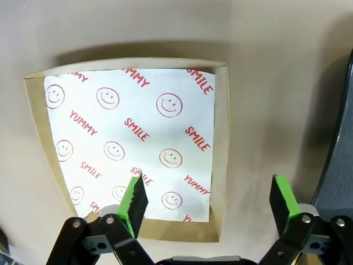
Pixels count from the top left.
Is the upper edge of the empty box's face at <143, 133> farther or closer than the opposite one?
closer

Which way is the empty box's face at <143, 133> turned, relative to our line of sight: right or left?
left

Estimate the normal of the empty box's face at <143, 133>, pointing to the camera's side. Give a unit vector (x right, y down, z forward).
x=-0.16, y=0.48, z=-0.86

